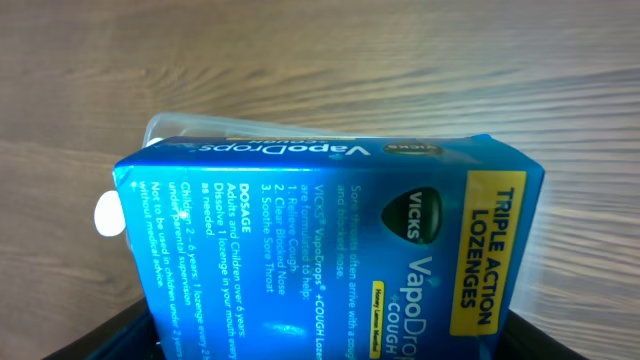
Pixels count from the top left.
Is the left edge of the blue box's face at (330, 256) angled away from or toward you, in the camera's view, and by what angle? 3° away.
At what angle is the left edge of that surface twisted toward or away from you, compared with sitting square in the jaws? 4° away.
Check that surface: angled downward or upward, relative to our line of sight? Down.
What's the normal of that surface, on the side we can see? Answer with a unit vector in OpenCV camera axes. x=-0.07, y=0.32, z=-0.95
